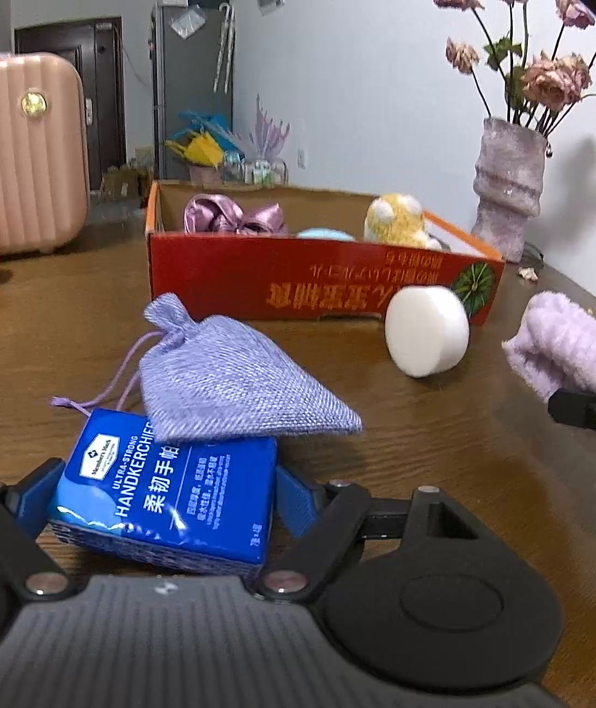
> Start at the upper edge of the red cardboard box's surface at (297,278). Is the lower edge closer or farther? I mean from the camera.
Farther.
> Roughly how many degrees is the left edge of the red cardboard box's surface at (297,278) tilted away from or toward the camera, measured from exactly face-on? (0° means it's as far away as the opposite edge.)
Toward the camera by 18°.
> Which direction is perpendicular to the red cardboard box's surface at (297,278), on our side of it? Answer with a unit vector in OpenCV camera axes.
(0.26, 0.59, -0.76)
